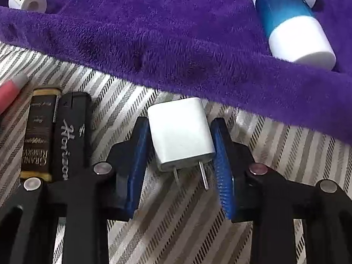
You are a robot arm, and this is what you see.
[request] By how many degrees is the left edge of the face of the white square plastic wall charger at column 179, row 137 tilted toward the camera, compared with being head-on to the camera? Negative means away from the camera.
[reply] 1
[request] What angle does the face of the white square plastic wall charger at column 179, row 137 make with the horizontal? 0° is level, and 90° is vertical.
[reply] 6 degrees
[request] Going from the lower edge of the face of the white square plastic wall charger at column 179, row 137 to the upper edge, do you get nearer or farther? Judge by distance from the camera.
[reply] Farther
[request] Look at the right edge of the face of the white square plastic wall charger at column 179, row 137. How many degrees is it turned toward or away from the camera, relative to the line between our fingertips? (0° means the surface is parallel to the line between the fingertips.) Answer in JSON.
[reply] {"direction": "away", "degrees": 1}
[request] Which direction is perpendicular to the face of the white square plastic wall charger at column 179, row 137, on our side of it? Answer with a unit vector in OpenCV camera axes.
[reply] [0.00, -0.26, -0.97]
